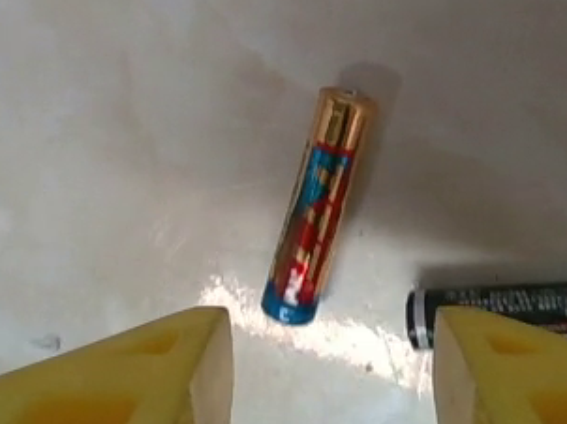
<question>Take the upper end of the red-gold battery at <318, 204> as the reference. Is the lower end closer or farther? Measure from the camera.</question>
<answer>farther</answer>
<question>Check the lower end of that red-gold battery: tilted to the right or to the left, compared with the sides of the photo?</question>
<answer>to the left</answer>
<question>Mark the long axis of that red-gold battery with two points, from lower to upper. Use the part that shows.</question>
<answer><287, 325> and <347, 90></answer>
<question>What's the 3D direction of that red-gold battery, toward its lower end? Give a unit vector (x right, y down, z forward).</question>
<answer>(-0.23, 0.91, 0.34)</answer>
